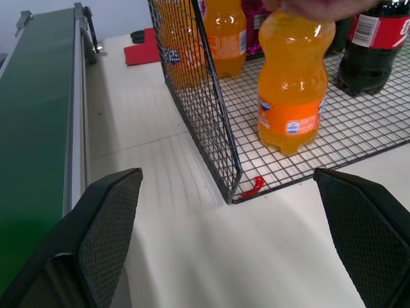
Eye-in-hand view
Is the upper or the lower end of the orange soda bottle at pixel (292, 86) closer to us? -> Upper
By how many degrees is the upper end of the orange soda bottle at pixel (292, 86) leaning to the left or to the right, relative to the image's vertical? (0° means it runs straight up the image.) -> 5 deg right
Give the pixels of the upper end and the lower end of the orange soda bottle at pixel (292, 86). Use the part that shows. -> (298, 8) and (286, 154)
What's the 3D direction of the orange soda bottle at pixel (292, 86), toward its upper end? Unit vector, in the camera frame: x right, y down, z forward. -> (-0.12, -0.80, -0.59)
